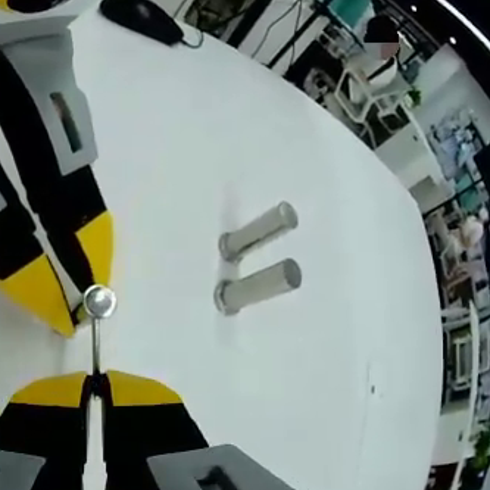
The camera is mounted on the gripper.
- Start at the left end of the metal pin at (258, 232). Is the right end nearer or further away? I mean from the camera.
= nearer
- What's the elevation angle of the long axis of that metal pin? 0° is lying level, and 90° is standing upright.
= 89 degrees
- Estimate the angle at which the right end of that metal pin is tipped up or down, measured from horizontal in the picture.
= 30 degrees up
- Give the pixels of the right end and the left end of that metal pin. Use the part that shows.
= (294, 210) and (221, 253)
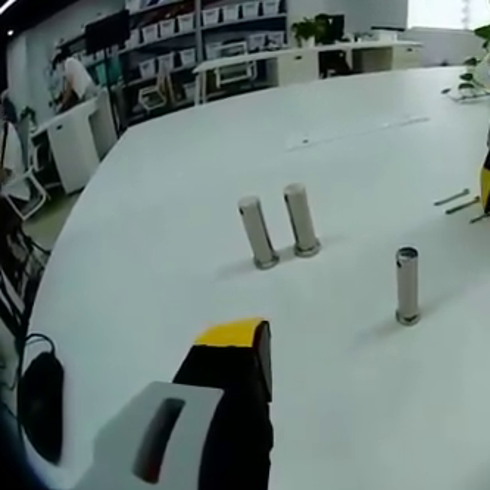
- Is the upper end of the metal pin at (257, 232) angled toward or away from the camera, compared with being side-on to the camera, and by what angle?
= 34 degrees toward
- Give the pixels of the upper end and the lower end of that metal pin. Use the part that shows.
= (247, 196) and (269, 268)
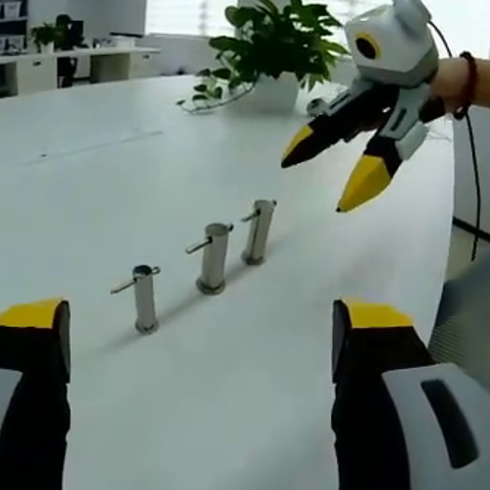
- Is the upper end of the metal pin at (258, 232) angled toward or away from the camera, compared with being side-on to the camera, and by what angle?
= 31 degrees toward
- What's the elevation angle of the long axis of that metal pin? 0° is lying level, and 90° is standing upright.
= 85 degrees
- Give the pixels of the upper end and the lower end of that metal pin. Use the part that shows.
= (265, 199) and (251, 264)
